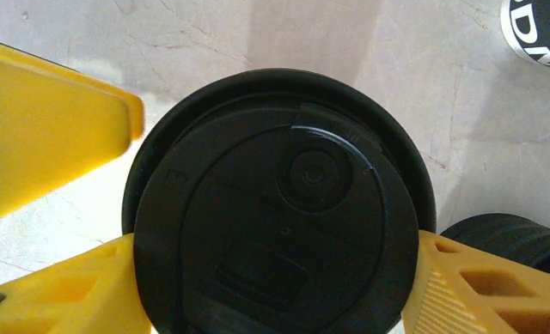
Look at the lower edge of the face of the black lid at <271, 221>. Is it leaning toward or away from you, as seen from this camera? Away from me.
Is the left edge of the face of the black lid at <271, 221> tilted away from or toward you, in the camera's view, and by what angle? 0 degrees.
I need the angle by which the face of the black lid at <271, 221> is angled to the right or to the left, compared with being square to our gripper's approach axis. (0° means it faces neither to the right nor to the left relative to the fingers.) 0 degrees.
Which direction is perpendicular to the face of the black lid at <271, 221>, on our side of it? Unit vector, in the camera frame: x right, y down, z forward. x=0.00, y=0.18, z=-0.98
